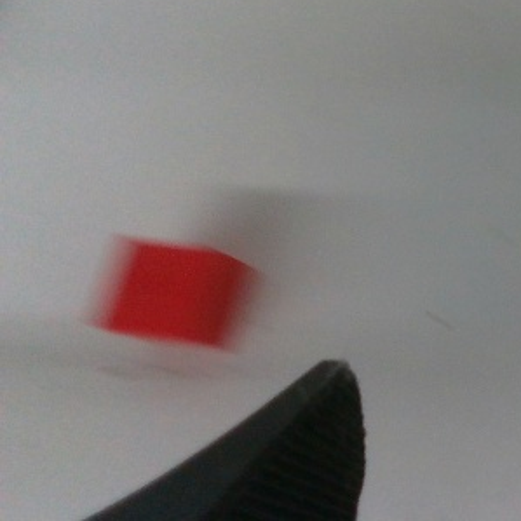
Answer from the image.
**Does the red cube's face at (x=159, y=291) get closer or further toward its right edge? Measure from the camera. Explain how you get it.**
Normal (right, down, forward): (-0.26, -0.09, -0.96)
Result: closer

